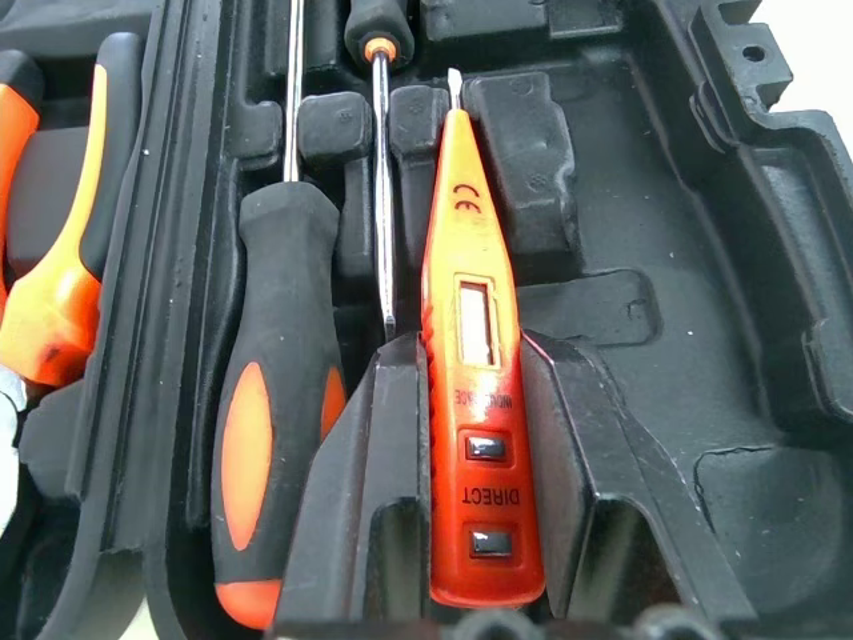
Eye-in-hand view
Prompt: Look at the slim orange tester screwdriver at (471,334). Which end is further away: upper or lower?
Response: upper

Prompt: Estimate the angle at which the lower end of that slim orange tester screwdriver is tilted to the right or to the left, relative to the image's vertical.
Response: 4 degrees right

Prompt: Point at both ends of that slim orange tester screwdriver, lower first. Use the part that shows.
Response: (489,606) and (453,69)

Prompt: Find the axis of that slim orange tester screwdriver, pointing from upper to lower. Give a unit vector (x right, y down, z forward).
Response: x=0.02, y=0.87, z=-0.50

